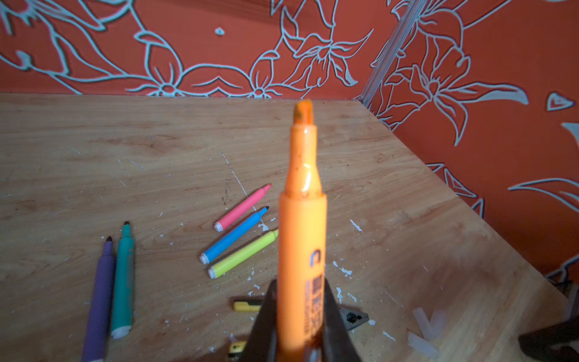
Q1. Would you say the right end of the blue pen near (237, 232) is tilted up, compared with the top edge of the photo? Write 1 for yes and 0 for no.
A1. 1

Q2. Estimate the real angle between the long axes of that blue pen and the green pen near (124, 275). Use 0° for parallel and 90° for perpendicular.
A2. 64°

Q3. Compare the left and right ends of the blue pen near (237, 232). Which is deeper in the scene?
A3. The right end

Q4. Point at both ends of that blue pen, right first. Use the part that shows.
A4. (268, 206) and (201, 262)

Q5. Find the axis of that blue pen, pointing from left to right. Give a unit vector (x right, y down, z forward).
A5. [0.61, -0.44, 0.65]

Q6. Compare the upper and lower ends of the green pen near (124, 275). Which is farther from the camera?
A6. The upper end

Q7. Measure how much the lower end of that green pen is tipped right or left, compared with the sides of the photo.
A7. 3° left

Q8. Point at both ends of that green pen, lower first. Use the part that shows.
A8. (120, 337) and (127, 221)

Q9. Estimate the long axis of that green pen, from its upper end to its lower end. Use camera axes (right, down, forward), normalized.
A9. [0.40, 0.73, -0.55]

